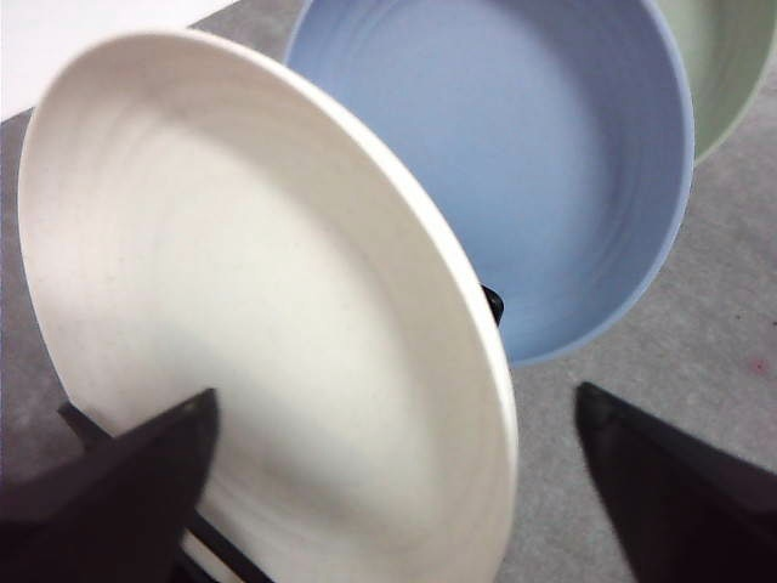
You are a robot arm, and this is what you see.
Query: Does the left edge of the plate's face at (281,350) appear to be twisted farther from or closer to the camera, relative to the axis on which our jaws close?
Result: Farther
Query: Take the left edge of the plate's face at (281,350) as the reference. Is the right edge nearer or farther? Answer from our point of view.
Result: Nearer
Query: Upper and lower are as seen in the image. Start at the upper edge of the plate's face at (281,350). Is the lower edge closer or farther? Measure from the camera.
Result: Farther
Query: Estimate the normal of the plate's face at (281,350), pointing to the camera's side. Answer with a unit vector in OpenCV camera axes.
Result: [-0.57, 0.25, -0.78]
